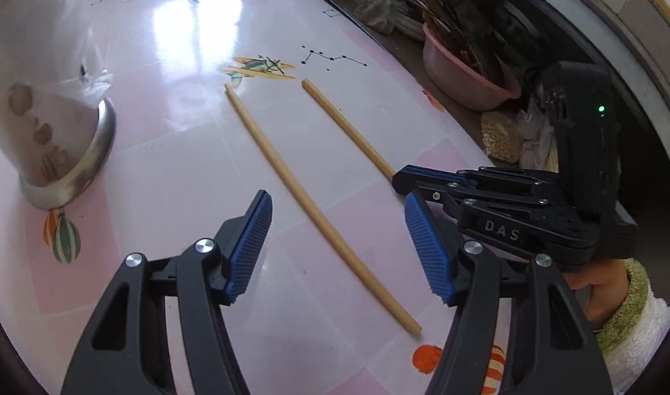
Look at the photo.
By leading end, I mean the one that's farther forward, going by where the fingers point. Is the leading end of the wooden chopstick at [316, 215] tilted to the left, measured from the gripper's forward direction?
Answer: Yes
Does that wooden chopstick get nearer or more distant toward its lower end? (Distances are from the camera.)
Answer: Nearer
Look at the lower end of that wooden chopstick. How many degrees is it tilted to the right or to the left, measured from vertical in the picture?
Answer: 38° right
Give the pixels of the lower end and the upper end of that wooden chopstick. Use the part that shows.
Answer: [419, 333] and [225, 84]
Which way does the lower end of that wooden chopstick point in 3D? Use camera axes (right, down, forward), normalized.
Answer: [0.62, 0.76, -0.20]
